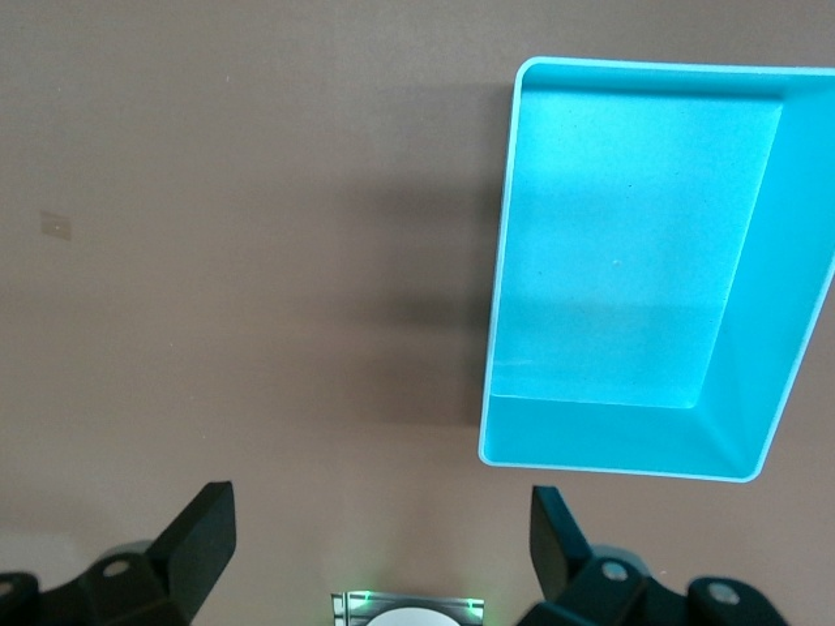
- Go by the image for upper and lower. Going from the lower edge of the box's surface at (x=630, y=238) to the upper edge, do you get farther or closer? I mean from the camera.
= closer
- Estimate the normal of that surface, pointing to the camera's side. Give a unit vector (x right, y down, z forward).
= x=-0.07, y=0.37, z=-0.93
